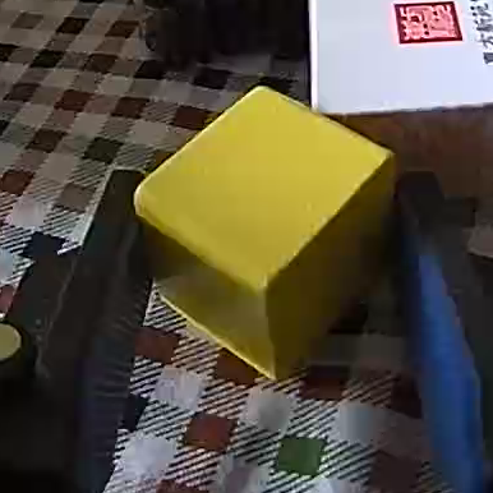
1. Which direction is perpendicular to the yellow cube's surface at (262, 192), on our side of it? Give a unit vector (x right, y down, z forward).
x=-0.08, y=-0.53, z=-0.84
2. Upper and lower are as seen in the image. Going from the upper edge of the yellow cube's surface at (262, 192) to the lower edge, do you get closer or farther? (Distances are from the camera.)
Closer.
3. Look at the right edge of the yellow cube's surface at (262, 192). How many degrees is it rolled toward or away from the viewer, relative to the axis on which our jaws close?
4 deg toward the viewer.
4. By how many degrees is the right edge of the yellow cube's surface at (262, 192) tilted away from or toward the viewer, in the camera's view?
4 deg toward the viewer.
